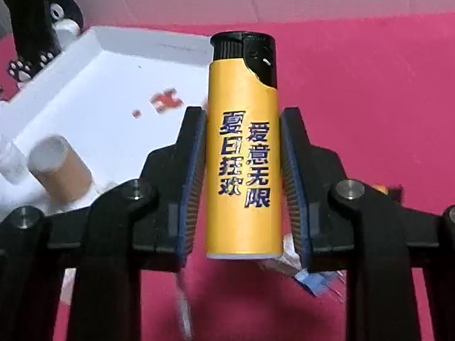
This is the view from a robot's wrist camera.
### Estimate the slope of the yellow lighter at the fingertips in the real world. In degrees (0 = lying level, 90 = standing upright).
23 degrees.

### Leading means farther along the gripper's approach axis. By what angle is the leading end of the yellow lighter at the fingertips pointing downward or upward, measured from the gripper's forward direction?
Up by 42 degrees.

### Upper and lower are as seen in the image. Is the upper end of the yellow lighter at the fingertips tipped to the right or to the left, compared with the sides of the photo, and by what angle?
Right by 1 degree.

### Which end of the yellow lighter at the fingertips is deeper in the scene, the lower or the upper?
Upper.

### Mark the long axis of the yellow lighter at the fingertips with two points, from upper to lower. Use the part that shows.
(244,32) and (239,259)

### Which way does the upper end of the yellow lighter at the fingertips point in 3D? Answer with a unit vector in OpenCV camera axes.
(0.03, -0.98, 0.18)

